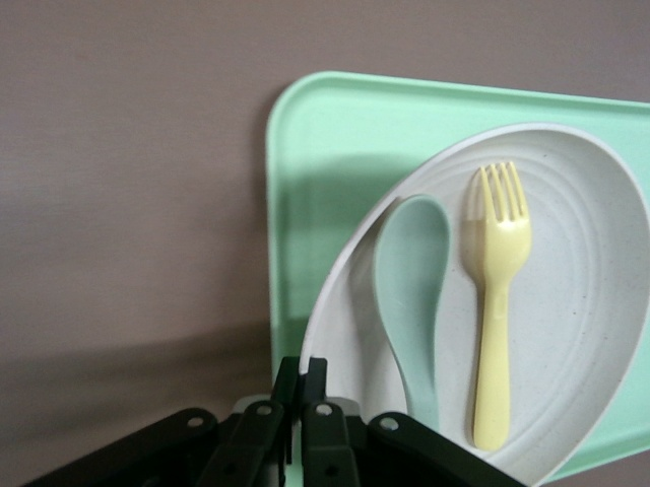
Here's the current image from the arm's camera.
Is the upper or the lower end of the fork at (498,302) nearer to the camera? Upper
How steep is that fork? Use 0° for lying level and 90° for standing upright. 6°
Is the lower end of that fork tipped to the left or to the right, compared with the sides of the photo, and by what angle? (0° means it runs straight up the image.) 4° left
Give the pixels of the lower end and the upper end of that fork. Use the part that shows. (487,451) and (507,162)
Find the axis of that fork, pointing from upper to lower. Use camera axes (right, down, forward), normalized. (0.05, 0.97, 0.24)
